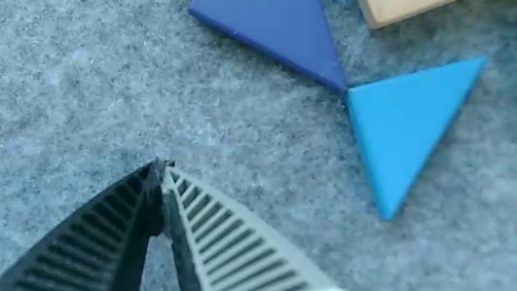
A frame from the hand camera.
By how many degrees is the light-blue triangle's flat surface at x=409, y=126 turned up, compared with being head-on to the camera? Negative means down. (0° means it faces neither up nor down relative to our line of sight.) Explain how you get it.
Normal (right, down, forward): (-0.01, 0.00, -1.00)
Result: 2
